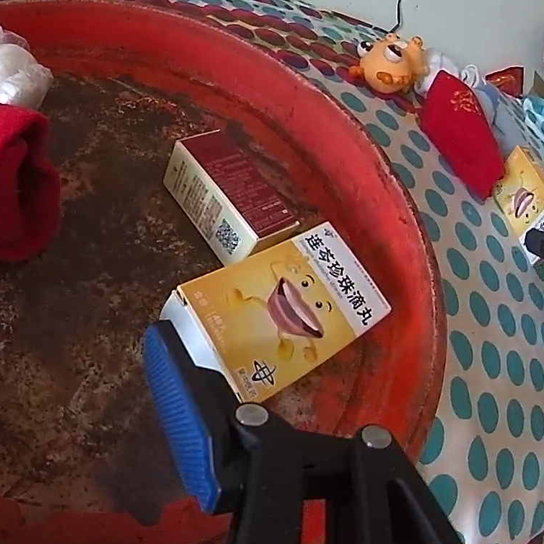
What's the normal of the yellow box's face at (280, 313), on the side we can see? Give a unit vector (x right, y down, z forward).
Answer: [0.40, -0.53, -0.75]
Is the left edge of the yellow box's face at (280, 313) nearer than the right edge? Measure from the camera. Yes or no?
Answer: yes
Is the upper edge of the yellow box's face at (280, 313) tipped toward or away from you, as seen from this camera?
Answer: away from me
